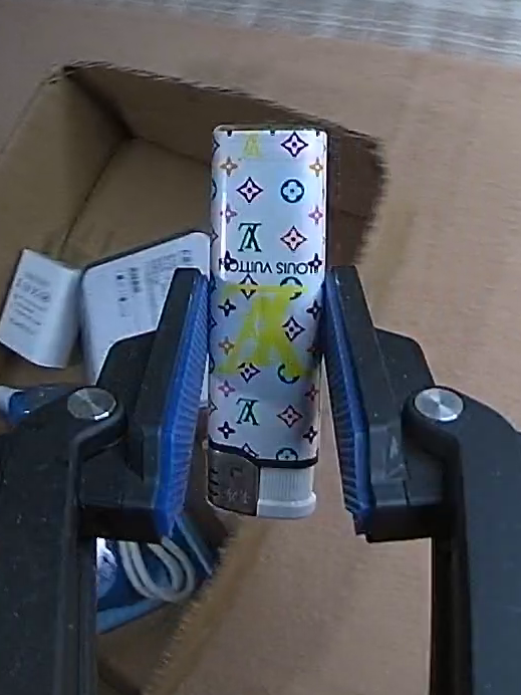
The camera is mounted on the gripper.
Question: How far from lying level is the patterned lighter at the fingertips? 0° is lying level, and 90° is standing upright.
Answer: 16 degrees

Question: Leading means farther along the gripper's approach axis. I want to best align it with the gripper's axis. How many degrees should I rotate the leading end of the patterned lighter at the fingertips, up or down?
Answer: Turn it down by 63 degrees

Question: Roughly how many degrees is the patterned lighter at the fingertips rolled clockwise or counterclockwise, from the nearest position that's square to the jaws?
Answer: Counterclockwise by 1 degree

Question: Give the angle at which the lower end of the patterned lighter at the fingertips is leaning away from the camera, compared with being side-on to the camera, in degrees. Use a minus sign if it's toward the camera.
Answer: 7

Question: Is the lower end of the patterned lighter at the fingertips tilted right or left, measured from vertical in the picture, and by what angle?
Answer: Right by 1 degree

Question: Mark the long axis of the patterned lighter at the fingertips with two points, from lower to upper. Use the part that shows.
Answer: (x=268, y=517) and (x=263, y=128)

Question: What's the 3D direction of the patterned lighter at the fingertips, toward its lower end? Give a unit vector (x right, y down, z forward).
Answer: (0.01, 0.99, 0.14)

